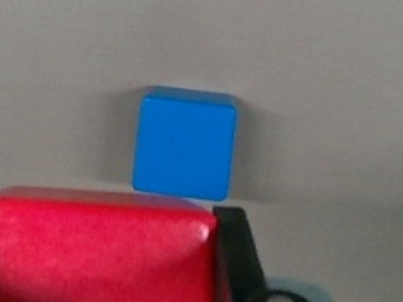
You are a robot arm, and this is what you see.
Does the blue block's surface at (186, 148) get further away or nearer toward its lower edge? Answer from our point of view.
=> further away
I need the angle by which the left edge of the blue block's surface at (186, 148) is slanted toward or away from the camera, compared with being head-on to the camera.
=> 3 degrees away
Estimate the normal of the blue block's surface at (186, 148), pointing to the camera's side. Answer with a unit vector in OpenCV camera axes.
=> (-0.02, 0.20, -0.98)
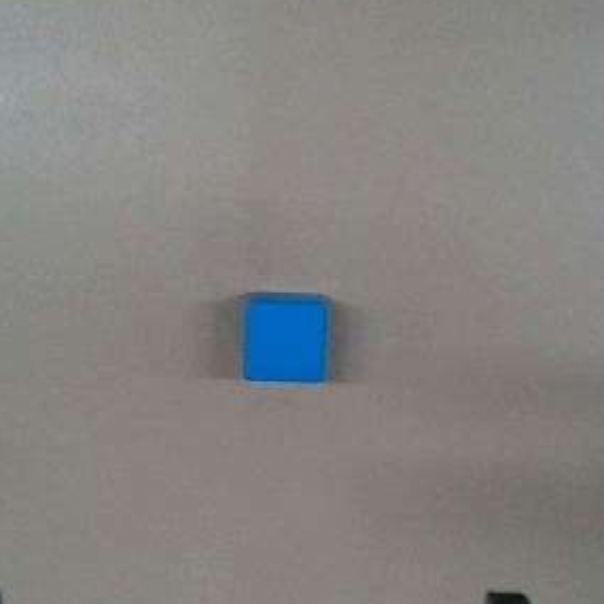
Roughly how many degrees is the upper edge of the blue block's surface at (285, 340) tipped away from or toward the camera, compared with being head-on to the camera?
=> 10 degrees toward
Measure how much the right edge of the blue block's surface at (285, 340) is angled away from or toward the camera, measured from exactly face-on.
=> 0 degrees
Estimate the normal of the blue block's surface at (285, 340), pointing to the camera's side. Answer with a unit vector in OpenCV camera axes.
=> (0.02, 0.12, -0.99)
